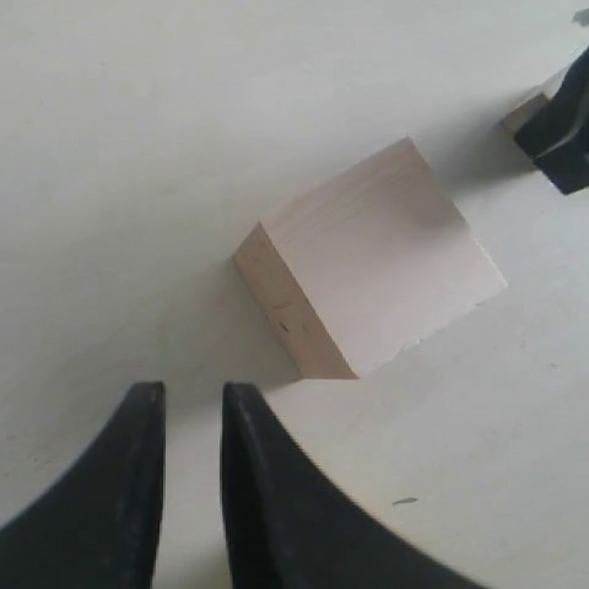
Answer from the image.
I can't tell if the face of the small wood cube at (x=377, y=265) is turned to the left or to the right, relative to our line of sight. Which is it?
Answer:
To the right.
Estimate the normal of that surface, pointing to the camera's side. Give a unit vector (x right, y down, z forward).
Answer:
x=0.21, y=-0.15, z=-0.96
